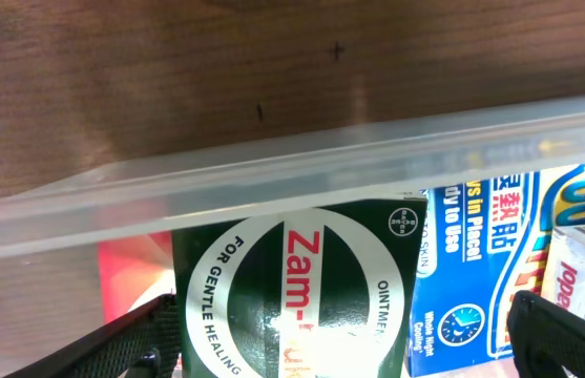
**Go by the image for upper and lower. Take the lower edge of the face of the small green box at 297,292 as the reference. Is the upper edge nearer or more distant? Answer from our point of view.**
nearer

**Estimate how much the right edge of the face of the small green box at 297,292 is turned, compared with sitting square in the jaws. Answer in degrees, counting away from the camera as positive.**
6

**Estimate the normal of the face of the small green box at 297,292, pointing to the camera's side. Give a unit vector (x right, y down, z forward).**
(-0.03, 0.24, -0.97)

